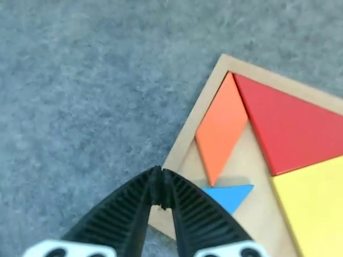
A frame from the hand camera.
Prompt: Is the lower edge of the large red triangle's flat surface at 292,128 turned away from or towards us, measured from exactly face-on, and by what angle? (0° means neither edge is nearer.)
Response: towards by 13 degrees

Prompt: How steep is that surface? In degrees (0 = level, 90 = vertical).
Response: 1 degree

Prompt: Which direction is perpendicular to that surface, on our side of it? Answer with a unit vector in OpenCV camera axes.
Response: (-0.18, -0.22, -0.96)

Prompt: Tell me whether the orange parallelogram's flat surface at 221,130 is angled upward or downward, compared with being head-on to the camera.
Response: up

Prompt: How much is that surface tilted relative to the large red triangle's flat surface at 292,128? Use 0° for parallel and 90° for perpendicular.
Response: 1 degree

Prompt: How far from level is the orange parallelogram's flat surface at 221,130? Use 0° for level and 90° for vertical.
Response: 1 degree

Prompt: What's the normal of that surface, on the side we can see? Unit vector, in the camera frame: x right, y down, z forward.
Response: (-0.20, -0.22, -0.95)

